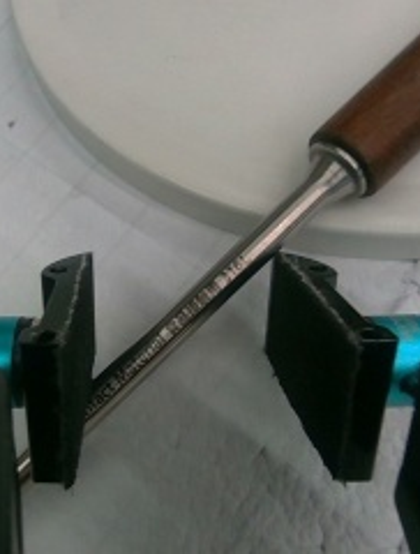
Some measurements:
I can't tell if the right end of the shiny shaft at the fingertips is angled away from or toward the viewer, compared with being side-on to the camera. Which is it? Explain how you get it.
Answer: Ends: right <349, 157>; left <77, 422>
Axis, left to right (right, down, forward): x=0.70, y=-0.69, z=0.15
Result: away
